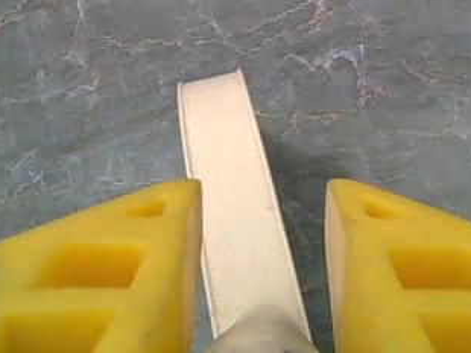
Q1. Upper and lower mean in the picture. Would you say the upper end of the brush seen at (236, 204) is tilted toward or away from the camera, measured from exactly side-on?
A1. Away from the camera

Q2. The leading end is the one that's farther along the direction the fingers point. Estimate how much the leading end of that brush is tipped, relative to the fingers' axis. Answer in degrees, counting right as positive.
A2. -15

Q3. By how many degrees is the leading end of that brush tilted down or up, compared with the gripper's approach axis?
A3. 29° up

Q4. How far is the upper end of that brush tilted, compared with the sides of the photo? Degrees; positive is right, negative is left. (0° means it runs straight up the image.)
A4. -12

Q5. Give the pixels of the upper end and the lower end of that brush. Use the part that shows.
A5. (209, 75) and (266, 352)

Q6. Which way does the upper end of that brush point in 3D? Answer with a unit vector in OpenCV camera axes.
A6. [-0.21, -0.93, 0.29]

